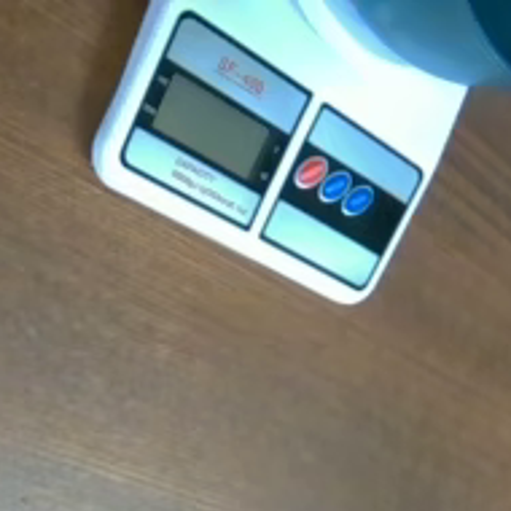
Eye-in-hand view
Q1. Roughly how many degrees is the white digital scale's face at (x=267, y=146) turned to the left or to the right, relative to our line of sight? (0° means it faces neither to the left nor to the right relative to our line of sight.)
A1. to the right by 38 degrees

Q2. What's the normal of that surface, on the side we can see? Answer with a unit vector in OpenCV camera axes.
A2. (0.61, 0.21, -0.77)

